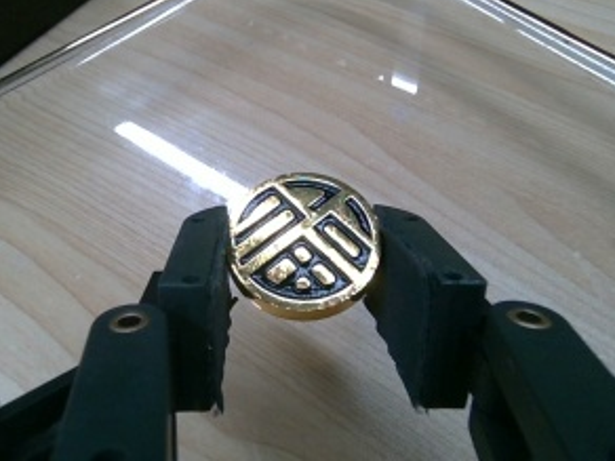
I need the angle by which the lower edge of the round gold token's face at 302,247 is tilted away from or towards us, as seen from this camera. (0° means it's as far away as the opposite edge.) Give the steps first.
Normal (right, down, forward): [-0.03, -0.46, -0.89]
Result: towards by 25°
